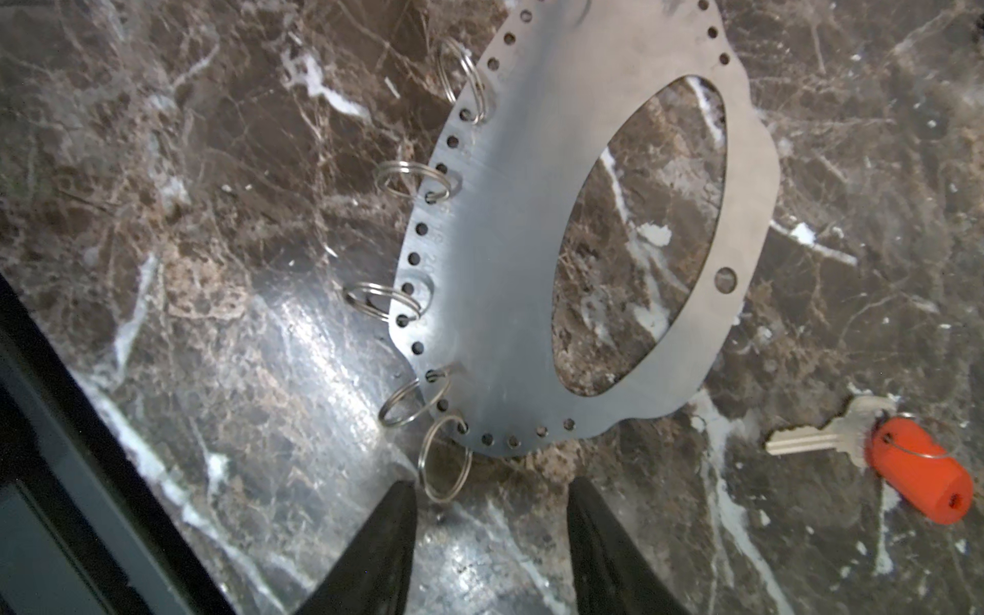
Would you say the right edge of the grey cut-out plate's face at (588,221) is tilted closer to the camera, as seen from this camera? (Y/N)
N
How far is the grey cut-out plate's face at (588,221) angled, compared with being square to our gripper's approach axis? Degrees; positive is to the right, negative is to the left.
6
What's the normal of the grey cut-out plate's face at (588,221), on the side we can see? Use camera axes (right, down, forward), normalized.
x=0.10, y=-0.01, z=-1.00
